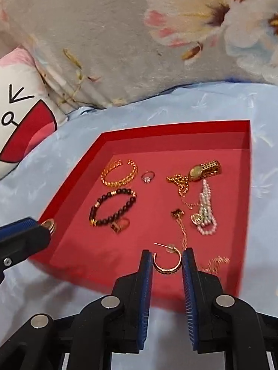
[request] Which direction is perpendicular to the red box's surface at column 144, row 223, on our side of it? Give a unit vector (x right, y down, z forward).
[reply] [-0.34, -0.68, -0.64]
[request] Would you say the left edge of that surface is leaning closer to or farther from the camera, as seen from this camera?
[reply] Farther from the camera
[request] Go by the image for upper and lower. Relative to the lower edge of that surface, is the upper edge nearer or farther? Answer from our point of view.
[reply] Farther
